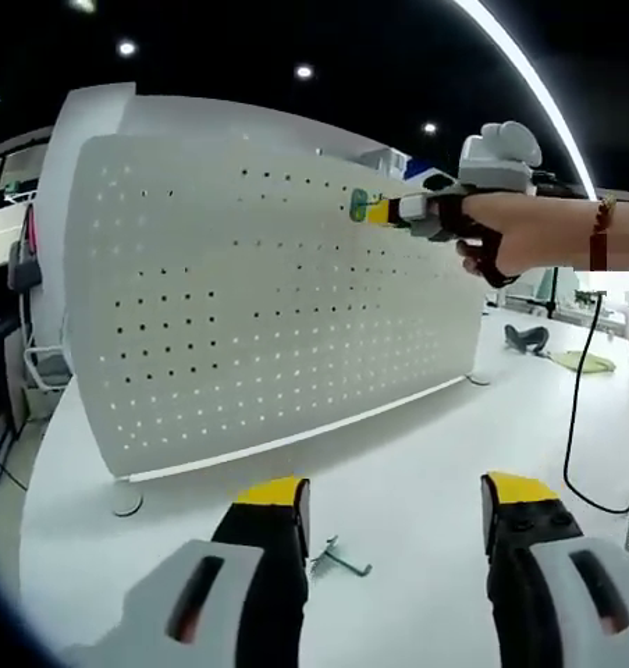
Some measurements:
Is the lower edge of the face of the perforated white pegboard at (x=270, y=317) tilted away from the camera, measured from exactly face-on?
Yes
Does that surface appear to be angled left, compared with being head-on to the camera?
No
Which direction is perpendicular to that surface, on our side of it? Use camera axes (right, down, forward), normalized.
[0.50, 0.24, -0.84]
